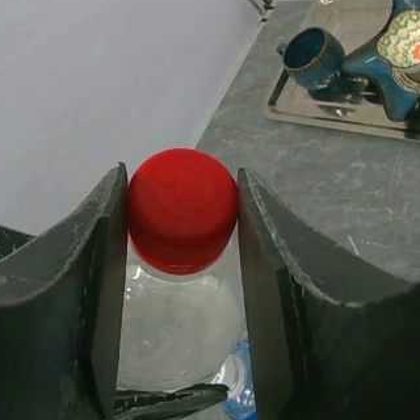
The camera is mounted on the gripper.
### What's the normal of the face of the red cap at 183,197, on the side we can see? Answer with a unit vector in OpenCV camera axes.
(0.10, -0.35, -0.93)

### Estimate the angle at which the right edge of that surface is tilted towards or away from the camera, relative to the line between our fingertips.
Away from the camera by 4 deg.

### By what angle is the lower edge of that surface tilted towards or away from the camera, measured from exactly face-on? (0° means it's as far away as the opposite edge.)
Towards the camera by 22 deg.

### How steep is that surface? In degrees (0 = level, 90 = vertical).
45 deg.

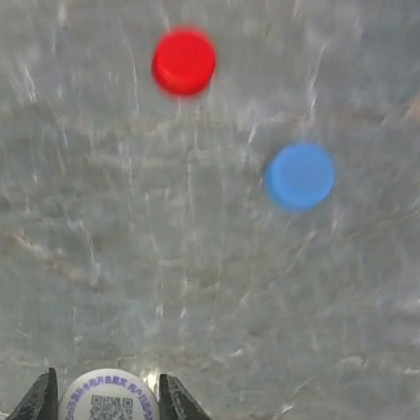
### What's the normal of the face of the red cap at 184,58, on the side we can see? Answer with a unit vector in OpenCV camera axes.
(0.11, -0.22, -0.97)

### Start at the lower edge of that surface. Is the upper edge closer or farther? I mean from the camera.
Farther.

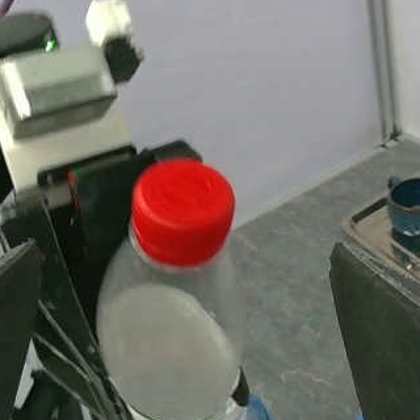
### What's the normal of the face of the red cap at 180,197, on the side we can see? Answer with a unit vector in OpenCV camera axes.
(0.00, -0.63, -0.77)

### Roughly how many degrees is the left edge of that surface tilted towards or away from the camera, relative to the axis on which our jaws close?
Away from the camera by 1 deg.

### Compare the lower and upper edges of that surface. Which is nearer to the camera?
The lower edge.

